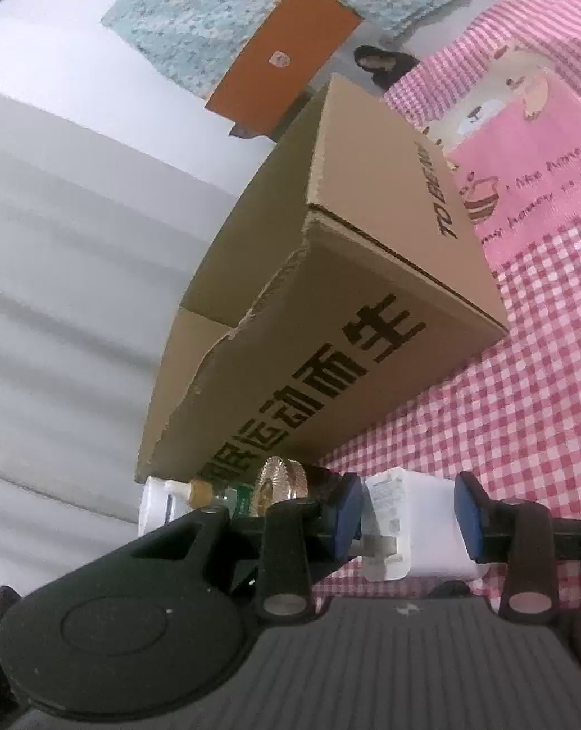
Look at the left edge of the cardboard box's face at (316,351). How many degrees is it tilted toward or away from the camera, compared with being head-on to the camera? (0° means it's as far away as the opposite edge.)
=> 0°
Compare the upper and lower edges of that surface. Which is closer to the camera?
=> the upper edge
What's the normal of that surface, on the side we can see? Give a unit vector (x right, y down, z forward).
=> [-0.03, 0.82, -0.58]
